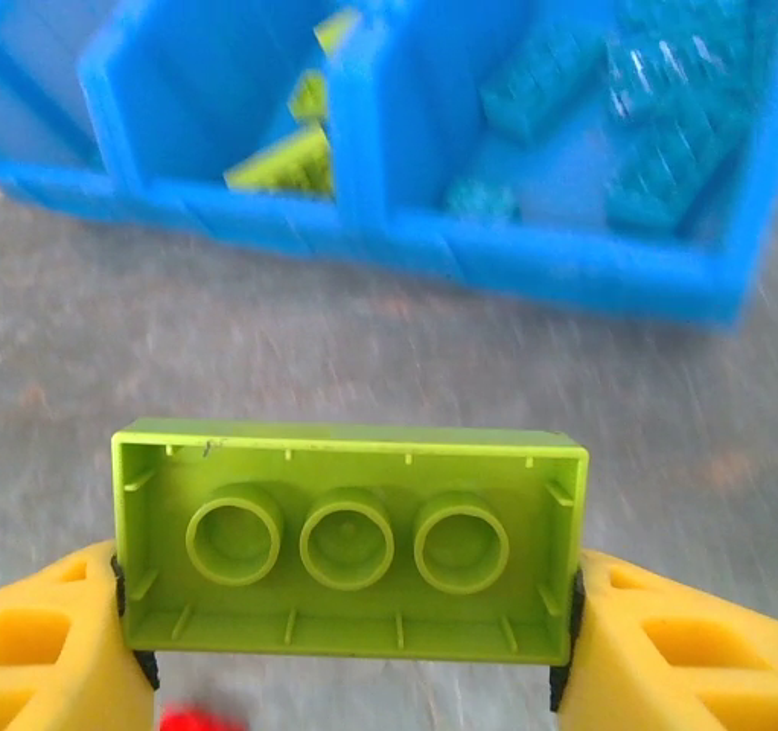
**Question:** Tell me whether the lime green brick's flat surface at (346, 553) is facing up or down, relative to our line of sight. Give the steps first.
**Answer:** Normal (right, down, forward): x=0.02, y=0.13, z=-0.99
Result: down

